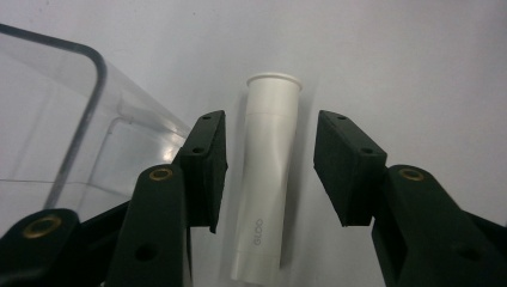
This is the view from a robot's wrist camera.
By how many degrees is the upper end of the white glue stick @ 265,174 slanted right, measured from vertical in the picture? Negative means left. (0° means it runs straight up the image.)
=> 6
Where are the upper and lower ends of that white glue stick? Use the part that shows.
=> 275,73 and 254,284
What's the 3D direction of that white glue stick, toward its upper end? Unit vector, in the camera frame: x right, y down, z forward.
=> x=0.11, y=-0.99, z=0.14
